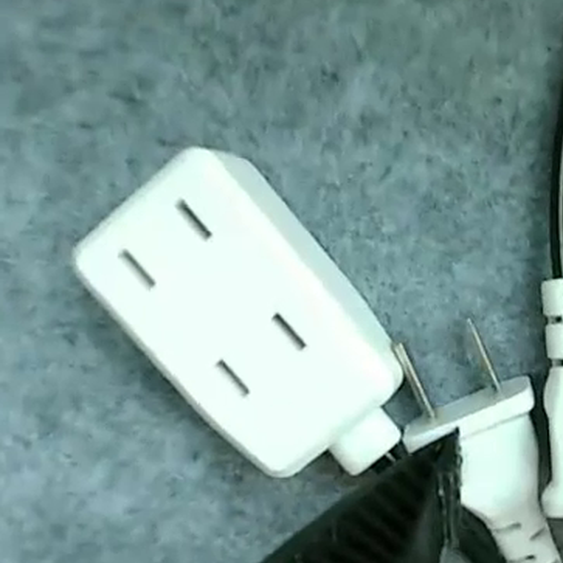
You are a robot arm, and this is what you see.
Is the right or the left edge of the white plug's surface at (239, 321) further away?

the left edge

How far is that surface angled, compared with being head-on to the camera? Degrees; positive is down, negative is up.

10

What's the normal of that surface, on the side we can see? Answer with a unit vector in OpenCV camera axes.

x=-0.31, y=0.10, z=-0.94

